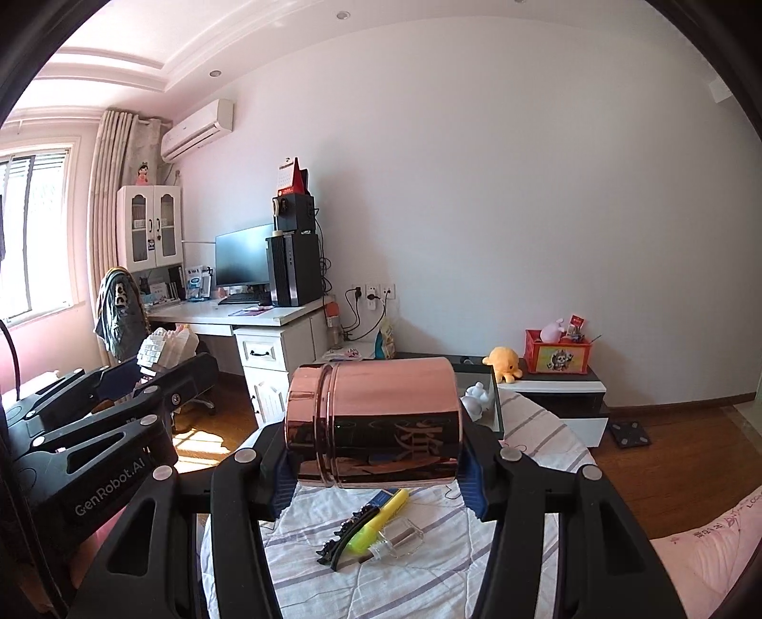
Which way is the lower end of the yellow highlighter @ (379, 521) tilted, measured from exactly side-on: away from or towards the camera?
Towards

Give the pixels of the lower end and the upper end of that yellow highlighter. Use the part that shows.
(351, 552) and (406, 489)

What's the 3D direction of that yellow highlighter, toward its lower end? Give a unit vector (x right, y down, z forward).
(-0.54, 0.21, -0.81)

